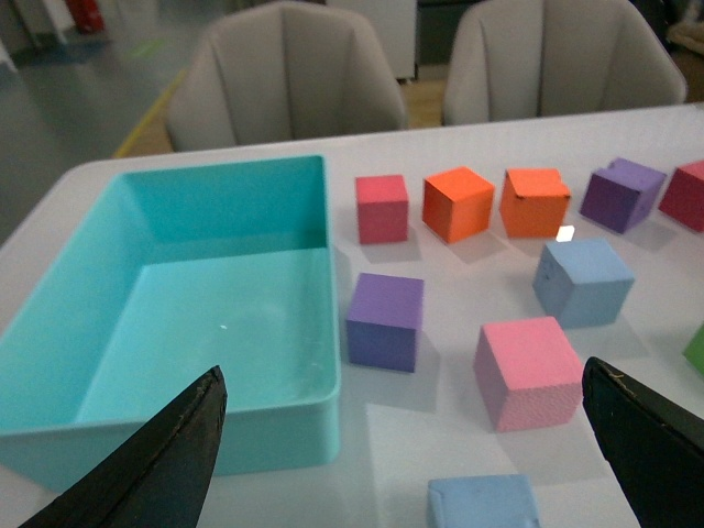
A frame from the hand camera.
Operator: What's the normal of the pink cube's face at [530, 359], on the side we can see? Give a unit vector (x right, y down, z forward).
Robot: (-0.12, -0.74, -0.66)
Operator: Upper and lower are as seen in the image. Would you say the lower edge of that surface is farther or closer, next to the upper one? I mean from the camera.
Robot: Closer
